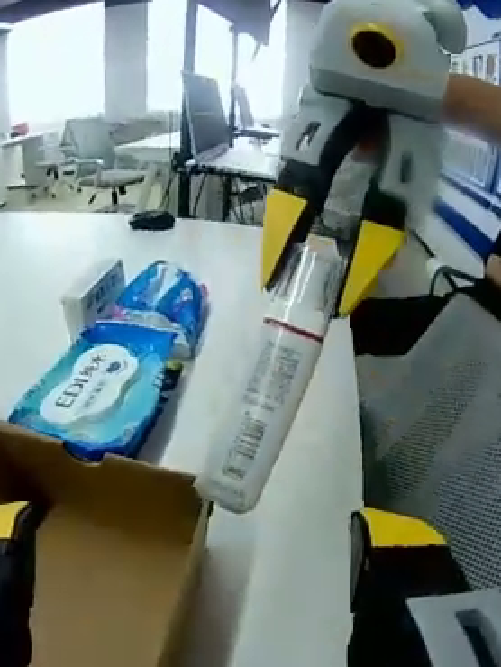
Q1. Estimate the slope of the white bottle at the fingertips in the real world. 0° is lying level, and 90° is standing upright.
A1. 43 deg.

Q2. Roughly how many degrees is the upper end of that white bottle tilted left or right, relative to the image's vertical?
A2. Right by 20 deg.

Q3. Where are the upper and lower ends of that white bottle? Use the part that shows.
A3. [318, 245] and [224, 508]

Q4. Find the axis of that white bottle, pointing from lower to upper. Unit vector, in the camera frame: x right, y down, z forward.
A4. (0.34, -0.92, 0.19)

